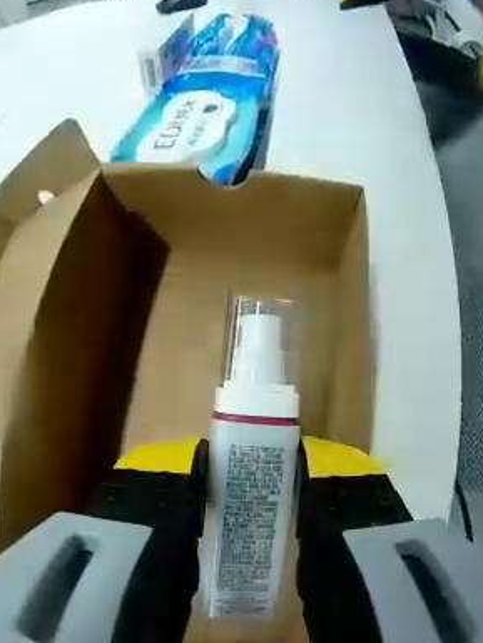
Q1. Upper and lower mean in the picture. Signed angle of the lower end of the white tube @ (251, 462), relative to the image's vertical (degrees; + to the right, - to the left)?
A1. -4

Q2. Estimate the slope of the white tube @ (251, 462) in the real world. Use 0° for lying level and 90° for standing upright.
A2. 3°

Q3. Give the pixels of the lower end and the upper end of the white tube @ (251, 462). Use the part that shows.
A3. (238, 619) and (262, 300)

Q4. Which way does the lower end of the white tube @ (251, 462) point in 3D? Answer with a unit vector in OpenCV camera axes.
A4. x=-0.08, y=0.96, z=-0.26

